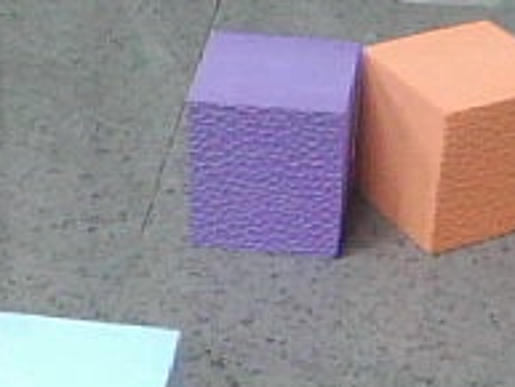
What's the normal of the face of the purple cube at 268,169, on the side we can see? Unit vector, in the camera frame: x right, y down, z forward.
(-0.17, 0.49, -0.86)
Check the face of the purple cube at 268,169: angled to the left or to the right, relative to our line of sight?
left
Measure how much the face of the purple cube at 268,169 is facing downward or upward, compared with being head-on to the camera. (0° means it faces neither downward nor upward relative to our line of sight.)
down by 29 degrees
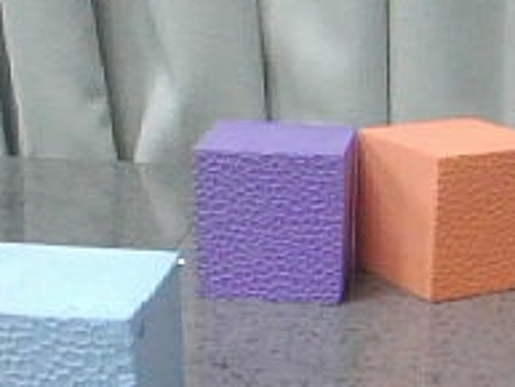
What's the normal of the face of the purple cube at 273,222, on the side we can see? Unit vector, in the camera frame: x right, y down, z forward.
(-0.17, 0.23, -0.96)
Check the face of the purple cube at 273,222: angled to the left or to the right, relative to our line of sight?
left
